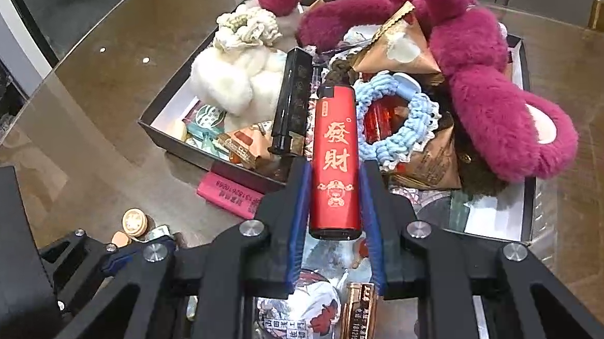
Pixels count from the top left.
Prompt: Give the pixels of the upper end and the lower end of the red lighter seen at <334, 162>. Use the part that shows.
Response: <333, 85> and <335, 239>

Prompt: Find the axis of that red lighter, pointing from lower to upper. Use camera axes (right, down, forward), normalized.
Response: x=0.04, y=-0.90, z=0.43

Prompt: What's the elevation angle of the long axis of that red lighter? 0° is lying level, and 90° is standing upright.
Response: 1°

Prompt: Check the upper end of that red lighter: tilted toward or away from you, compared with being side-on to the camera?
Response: away

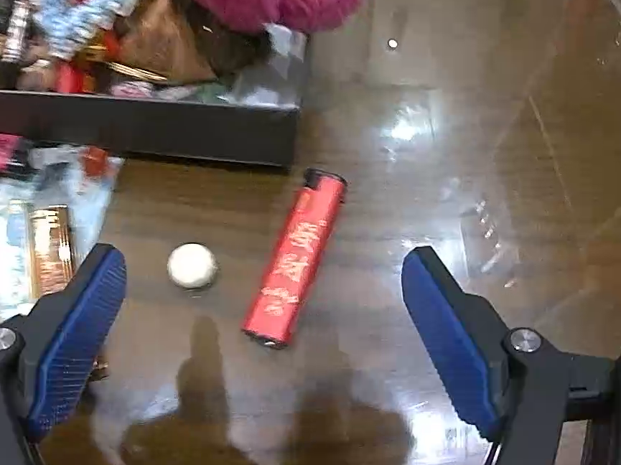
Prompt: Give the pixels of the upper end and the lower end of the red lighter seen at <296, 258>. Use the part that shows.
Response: <329, 172> and <261, 343>

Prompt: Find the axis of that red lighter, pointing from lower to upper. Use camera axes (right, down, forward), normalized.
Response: x=0.32, y=-0.85, z=0.42

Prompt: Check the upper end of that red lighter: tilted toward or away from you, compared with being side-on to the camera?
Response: away

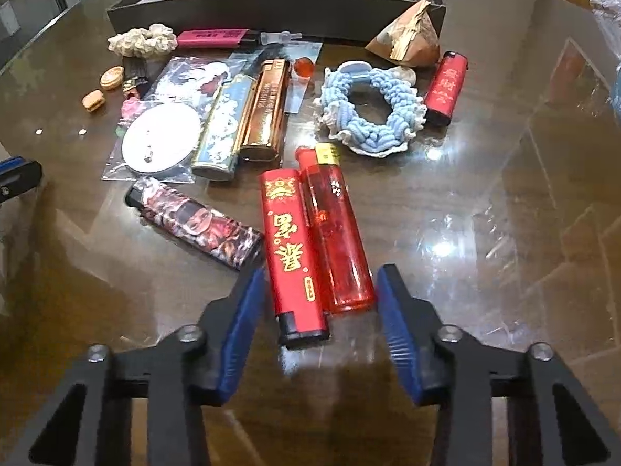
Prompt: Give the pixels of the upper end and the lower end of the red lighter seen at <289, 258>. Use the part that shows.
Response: <277, 169> and <304, 346>

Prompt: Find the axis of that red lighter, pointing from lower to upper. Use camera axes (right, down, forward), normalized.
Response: x=-0.16, y=-0.90, z=0.41

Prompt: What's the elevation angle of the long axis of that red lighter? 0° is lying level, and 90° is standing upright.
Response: 2°

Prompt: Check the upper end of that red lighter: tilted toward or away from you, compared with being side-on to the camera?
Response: away

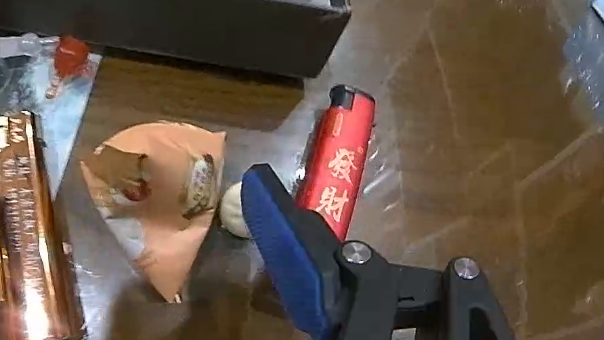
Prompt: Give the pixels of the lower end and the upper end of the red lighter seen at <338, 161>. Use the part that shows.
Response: <317, 234> and <353, 87>

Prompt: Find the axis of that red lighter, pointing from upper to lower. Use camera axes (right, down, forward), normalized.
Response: x=-0.25, y=0.87, z=-0.43

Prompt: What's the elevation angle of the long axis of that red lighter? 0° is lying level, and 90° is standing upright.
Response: 1°

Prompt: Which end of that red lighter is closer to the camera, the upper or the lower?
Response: lower

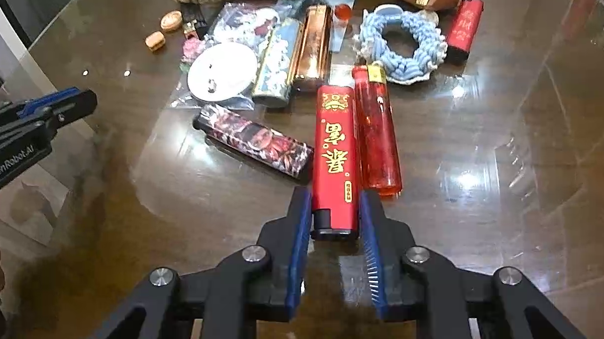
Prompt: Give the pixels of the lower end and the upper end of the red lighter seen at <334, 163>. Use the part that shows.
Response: <334, 240> and <335, 85>

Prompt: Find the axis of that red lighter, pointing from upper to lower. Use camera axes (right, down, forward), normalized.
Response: x=-0.06, y=0.91, z=-0.41

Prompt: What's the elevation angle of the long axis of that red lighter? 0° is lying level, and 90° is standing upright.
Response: 2°

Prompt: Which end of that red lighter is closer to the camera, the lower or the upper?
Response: lower

